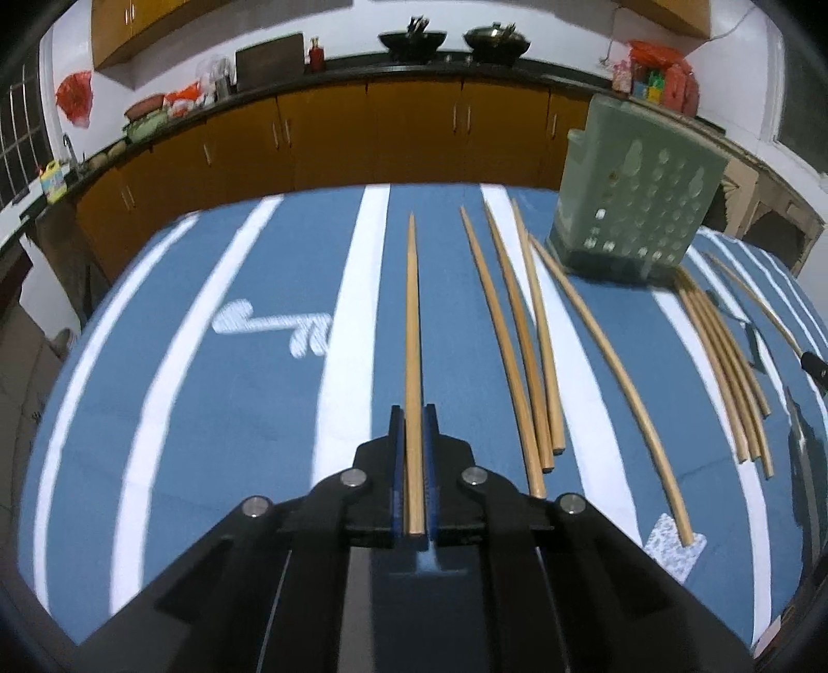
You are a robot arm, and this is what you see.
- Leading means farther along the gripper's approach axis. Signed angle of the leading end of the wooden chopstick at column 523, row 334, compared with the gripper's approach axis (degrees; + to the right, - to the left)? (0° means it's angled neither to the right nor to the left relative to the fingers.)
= 4
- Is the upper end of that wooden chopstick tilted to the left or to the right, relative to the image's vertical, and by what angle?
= 13° to the left
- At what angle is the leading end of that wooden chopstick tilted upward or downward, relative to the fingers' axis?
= 34° upward
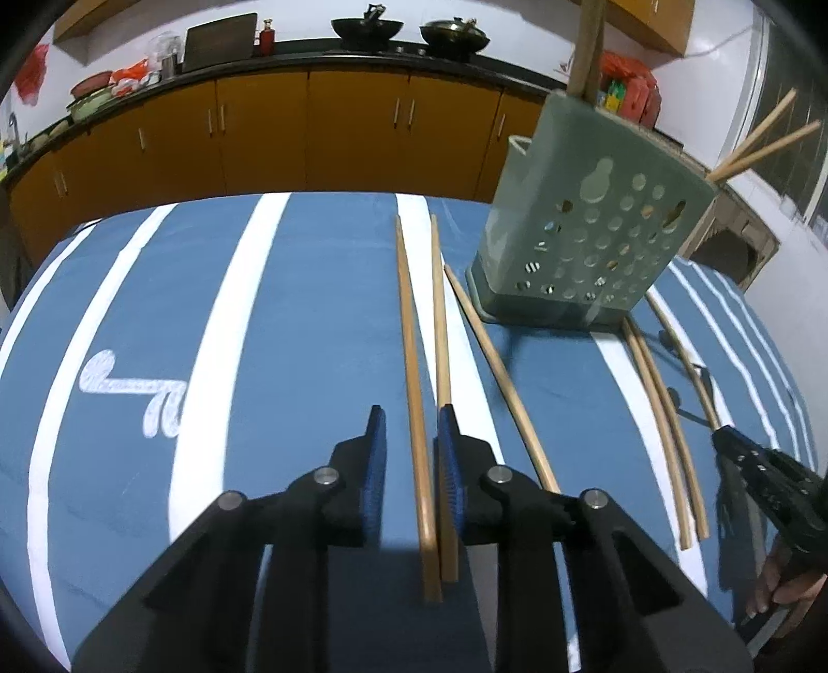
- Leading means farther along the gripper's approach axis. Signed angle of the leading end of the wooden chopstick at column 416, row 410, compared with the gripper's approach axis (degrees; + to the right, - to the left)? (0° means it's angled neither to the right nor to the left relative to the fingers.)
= -5
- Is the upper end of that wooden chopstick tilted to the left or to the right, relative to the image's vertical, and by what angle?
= 5° to the left
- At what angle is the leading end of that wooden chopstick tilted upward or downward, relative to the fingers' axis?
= 35° upward
